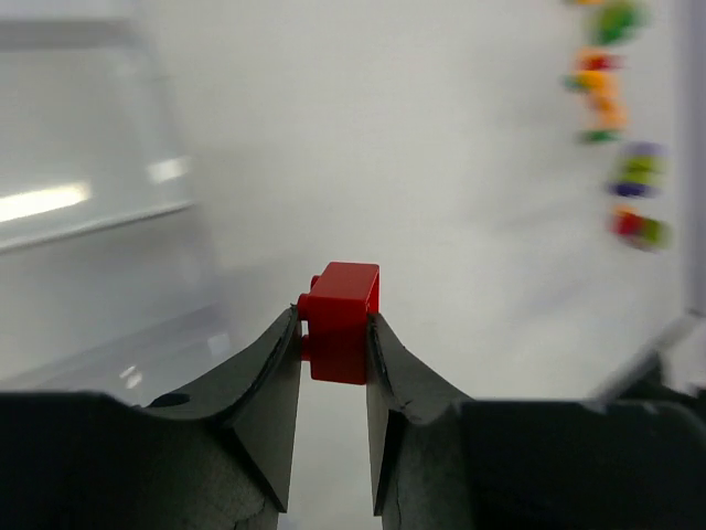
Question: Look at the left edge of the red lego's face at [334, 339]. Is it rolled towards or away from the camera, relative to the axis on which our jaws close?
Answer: away

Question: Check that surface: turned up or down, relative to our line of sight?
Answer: down

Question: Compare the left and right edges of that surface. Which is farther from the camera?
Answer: left

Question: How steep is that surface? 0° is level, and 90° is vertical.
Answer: 43 degrees

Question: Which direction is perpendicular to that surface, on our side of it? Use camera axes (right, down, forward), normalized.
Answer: (-0.16, 0.37, -0.91)

